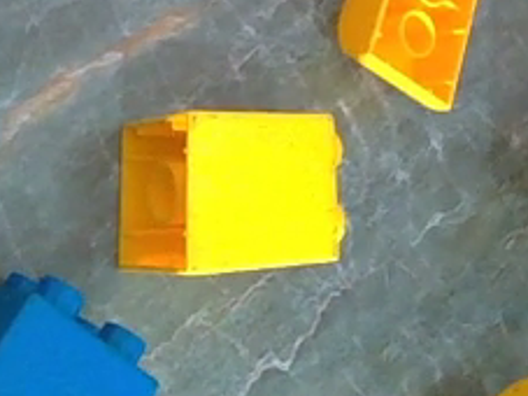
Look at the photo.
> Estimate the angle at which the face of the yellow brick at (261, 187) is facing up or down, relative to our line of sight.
0 deg
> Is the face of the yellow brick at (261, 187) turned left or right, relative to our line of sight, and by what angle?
right by 33 deg
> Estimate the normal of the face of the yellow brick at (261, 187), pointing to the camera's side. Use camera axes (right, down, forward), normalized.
x=0.55, y=0.01, z=-0.84
